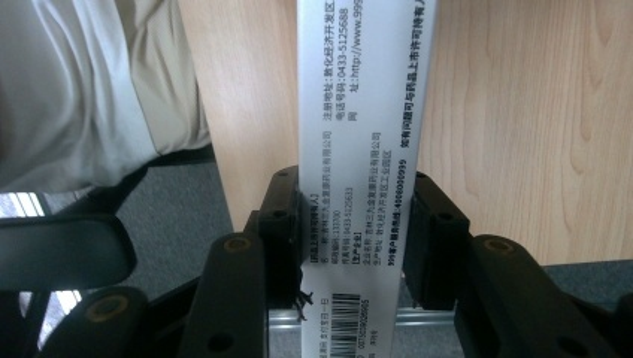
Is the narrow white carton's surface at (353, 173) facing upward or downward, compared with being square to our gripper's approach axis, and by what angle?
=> 3° down
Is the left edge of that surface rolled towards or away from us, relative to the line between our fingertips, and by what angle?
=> 2° away
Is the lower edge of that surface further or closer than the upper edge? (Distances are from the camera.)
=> Further
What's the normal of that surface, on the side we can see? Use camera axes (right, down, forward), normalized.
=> x=-0.03, y=0.35, z=-0.94
